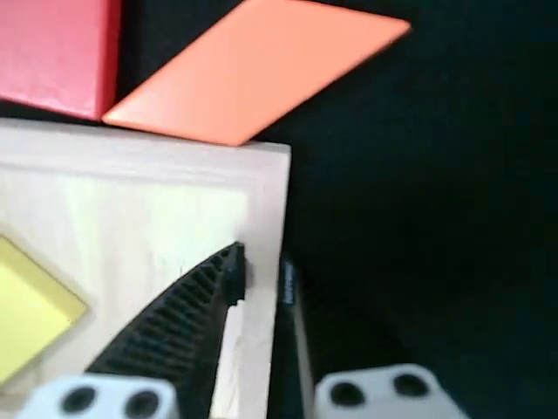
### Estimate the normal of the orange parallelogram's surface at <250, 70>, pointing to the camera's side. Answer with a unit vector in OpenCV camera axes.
x=-0.05, y=0.42, z=-0.90

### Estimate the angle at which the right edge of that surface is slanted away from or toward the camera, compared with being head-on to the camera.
6° toward

